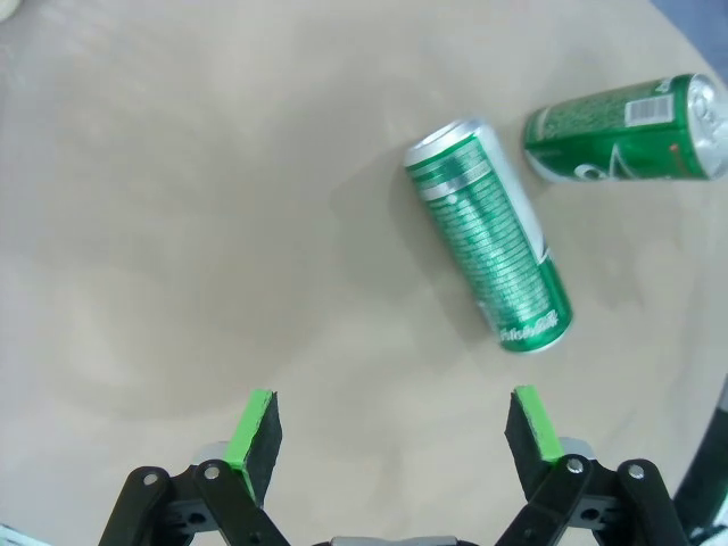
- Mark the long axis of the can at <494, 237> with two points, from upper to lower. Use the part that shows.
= <437, 130> and <544, 348>
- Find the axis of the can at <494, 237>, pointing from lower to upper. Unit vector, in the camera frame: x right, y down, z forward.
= x=-0.51, y=-0.81, z=-0.27
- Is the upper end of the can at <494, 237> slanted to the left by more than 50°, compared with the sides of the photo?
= no
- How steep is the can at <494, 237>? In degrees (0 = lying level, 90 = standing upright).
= 1°
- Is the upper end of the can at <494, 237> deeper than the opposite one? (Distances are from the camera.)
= no
